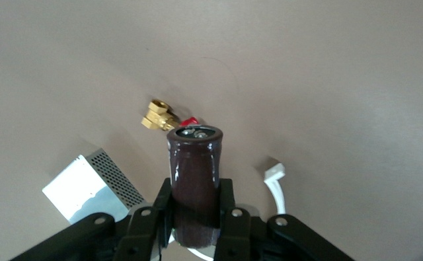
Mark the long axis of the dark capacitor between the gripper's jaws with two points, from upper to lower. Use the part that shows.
192,125 and 198,247
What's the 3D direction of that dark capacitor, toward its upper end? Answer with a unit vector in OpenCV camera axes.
(-0.03, -0.96, -0.27)
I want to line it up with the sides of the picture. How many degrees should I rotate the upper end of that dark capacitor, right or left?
Turn it 3° right.
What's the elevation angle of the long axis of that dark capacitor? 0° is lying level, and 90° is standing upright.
1°.
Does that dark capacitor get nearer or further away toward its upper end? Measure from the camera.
Nearer.
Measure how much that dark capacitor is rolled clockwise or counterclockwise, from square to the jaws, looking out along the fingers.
0°.
